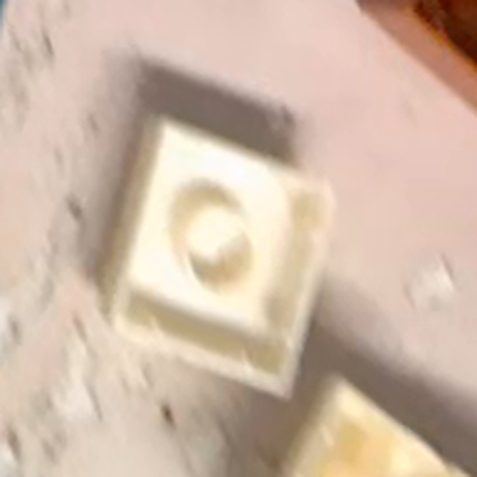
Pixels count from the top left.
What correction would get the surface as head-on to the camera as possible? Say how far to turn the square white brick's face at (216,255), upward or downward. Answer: turn it upward by 16 degrees
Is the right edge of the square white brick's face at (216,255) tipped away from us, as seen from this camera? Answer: yes
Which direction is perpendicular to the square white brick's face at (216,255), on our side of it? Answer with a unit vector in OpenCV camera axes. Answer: x=0.32, y=0.25, z=-0.91
